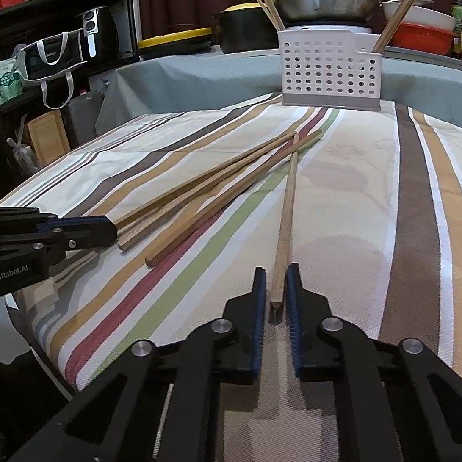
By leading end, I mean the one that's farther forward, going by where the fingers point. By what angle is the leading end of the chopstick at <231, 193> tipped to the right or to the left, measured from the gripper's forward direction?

33 deg right

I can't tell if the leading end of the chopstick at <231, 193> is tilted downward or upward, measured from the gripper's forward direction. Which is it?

up

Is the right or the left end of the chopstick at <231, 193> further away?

right

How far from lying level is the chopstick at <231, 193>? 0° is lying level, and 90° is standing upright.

0 deg

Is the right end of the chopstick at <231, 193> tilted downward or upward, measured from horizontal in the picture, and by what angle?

37 deg up

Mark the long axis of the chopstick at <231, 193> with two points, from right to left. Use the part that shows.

<320, 129> and <144, 262>

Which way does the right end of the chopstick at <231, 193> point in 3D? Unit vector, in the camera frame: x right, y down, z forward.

[0.62, -0.56, 0.54]

